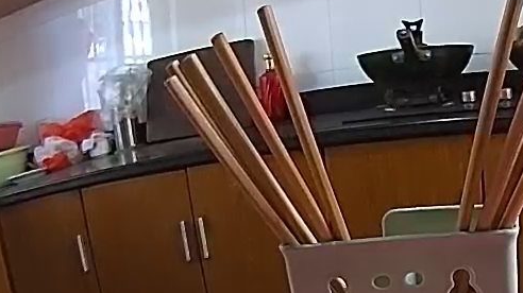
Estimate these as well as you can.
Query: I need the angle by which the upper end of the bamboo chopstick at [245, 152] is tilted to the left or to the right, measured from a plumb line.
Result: 27° to the left
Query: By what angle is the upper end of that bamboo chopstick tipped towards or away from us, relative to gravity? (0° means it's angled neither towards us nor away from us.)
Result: 9° towards us
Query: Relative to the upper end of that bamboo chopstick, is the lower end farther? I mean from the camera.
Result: yes
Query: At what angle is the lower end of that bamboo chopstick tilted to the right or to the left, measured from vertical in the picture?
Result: 35° to the right
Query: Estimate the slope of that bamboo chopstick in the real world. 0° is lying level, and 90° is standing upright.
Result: 62°
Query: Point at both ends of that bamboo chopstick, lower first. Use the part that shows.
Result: [311, 245] and [182, 58]
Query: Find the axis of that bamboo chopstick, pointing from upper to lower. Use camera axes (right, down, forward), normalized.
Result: [0.56, 0.80, 0.21]
